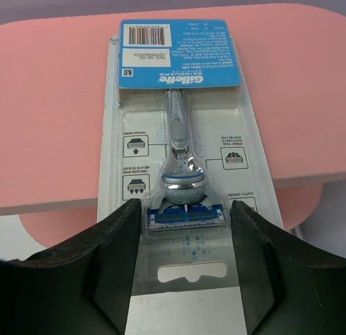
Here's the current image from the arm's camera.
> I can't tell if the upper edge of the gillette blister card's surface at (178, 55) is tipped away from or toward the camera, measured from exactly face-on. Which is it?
away
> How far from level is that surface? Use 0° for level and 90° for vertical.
2 degrees
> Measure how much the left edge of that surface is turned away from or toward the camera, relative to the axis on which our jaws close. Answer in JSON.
{"direction": "toward", "degrees": 2}
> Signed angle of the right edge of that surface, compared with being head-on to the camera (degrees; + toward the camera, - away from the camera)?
-2
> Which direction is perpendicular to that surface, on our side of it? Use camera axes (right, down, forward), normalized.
(0.00, -0.46, -0.89)
